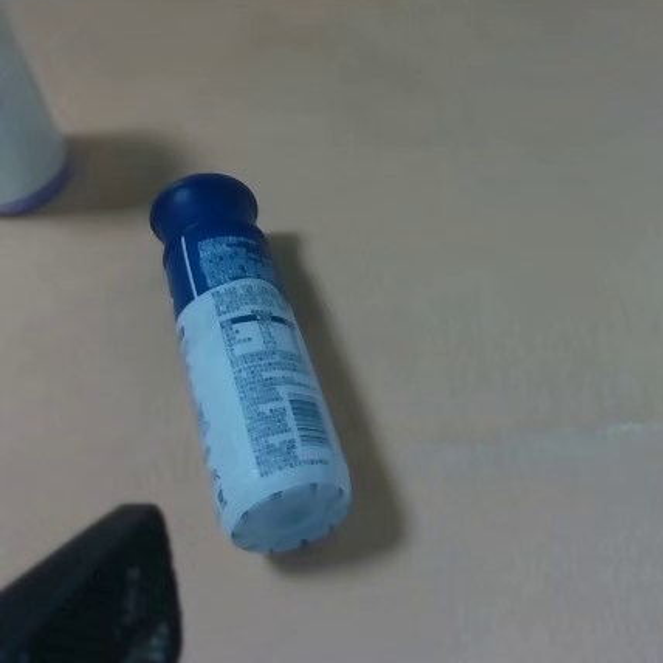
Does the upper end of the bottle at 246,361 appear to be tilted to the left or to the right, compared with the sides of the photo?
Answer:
Left.
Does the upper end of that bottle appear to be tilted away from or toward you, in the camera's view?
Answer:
Away.
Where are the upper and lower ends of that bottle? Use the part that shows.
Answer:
189,176 and 302,545
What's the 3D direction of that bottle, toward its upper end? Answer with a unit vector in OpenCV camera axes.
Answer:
[-0.29, -0.76, 0.58]
